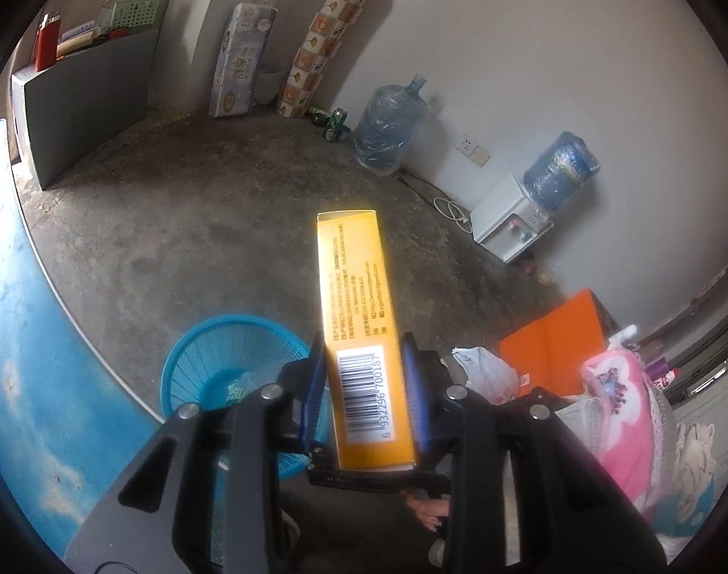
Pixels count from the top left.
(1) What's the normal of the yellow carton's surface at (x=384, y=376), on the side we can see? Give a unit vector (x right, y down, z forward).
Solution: x=-0.14, y=-0.39, z=-0.91
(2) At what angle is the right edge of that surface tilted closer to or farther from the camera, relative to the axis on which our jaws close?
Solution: 9° closer to the camera
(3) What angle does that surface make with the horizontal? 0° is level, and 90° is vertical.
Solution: 37°
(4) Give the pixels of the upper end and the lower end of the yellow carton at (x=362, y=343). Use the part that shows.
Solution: (x=346, y=209) and (x=379, y=474)
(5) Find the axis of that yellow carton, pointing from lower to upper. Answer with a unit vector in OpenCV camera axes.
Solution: x=-0.12, y=-0.90, z=0.43
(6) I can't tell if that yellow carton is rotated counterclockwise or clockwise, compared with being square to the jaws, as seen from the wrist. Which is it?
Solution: counterclockwise
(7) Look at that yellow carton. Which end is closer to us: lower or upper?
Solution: the lower end
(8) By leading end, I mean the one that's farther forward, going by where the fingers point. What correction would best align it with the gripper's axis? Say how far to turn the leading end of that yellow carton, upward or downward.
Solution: turn it 46° downward
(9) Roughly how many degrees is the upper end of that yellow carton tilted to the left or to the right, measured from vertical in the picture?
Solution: 7° to the left
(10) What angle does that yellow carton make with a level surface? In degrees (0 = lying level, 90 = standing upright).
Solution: 4°
